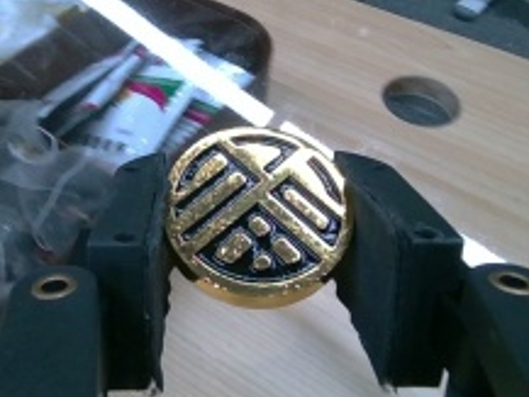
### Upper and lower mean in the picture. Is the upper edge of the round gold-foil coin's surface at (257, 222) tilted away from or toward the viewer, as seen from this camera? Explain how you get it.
Normal (right, down, forward): (0.01, -0.41, -0.91)
Result: away from the viewer

